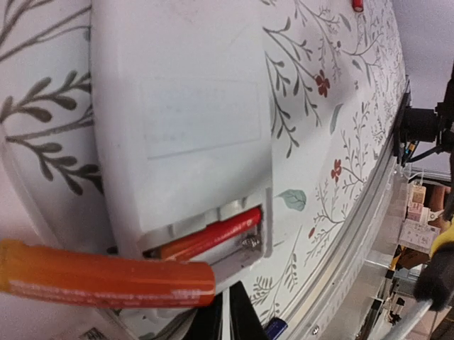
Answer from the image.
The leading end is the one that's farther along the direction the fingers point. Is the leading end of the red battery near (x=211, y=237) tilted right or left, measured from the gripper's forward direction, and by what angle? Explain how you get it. Ends: right (x=263, y=212); left (x=158, y=259)
Axis, left to right (right, down, forward): x=0.76, y=-0.21, z=0.61
Fingers: x=0.00, y=-0.44, z=0.90
Result: 50 deg right.
